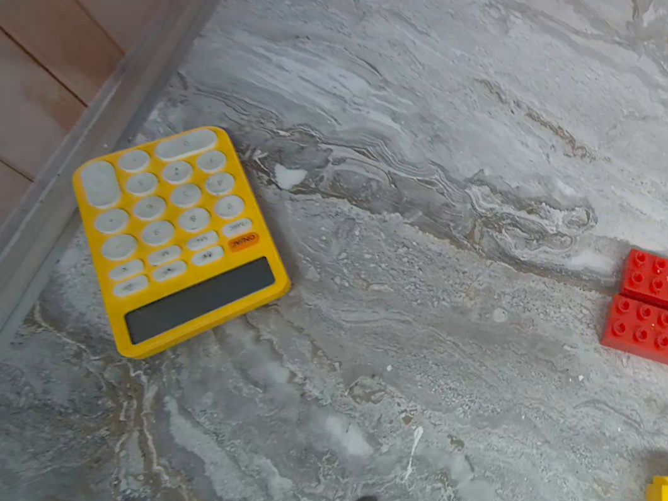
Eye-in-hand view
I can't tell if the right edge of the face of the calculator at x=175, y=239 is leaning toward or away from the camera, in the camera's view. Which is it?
toward the camera

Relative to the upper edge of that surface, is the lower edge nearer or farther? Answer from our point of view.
nearer

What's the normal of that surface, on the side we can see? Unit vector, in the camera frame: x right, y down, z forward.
x=-0.31, y=-0.47, z=-0.83

